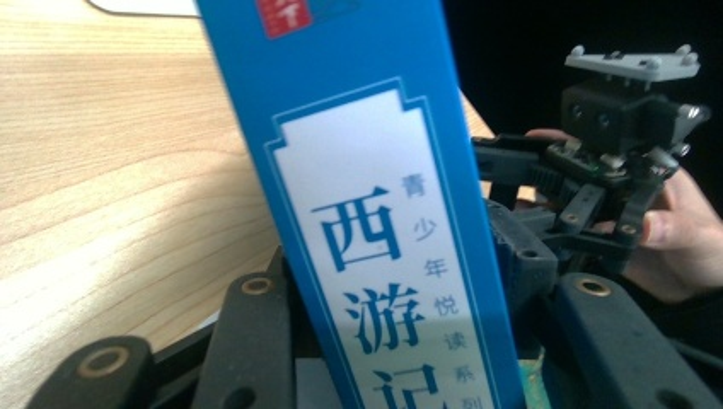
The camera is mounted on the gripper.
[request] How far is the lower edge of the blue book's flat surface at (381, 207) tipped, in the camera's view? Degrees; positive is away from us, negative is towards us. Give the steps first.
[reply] Normal (right, down, forward): (-0.09, 0.30, -0.95)
Result: 18
